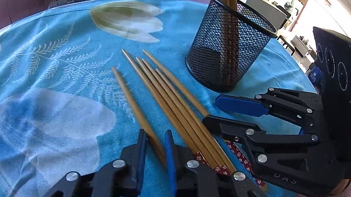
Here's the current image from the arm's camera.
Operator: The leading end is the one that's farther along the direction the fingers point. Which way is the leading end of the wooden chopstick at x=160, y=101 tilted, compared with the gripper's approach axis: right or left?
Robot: left
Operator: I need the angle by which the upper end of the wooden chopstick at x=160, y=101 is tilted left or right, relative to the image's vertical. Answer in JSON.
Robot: {"direction": "left", "degrees": 35}
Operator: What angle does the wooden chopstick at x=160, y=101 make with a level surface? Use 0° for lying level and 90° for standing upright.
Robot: 2 degrees
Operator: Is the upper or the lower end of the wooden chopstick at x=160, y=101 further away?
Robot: the upper end
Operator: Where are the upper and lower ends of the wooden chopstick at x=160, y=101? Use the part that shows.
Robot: x=123, y=48 and x=197, y=153
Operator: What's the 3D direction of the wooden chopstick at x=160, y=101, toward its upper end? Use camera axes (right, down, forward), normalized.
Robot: x=-0.57, y=-0.75, z=0.34
